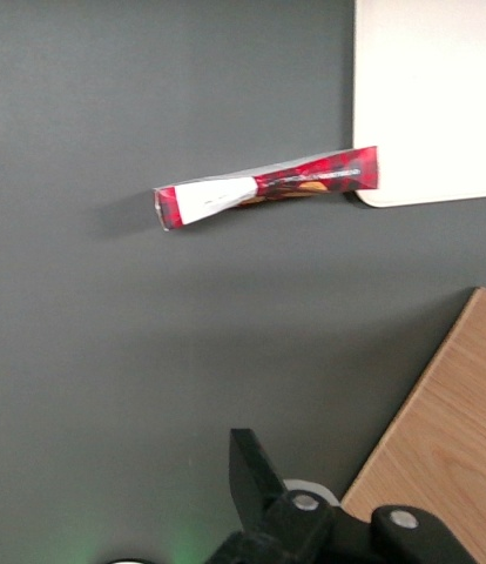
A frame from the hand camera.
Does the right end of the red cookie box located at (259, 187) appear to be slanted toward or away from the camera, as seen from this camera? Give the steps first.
Ends: right (378, 164); left (155, 208)
Axis, left to right (right, down, forward): x=0.96, y=-0.19, z=0.20
Result: Away

